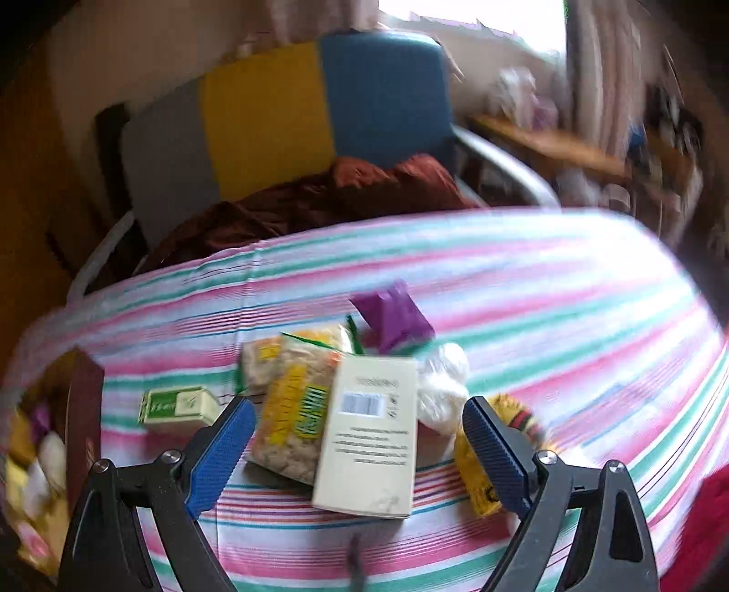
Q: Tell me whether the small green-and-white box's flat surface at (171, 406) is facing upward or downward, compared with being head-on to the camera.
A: Up.
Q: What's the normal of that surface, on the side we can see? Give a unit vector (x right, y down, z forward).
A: (-0.03, -0.68, -0.73)
